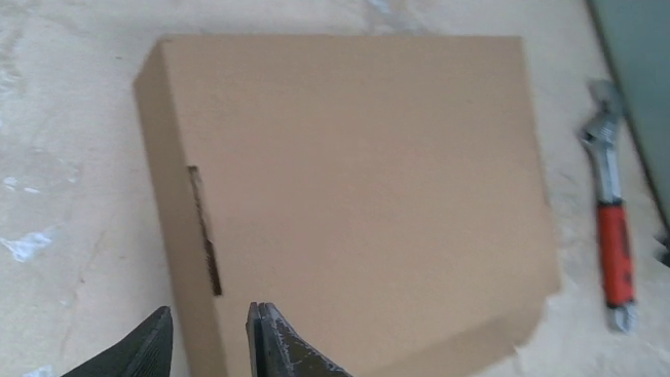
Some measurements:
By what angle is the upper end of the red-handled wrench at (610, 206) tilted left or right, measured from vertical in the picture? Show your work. Ends: upper (598, 81); lower (623, 332)
Result: Left by 6 deg
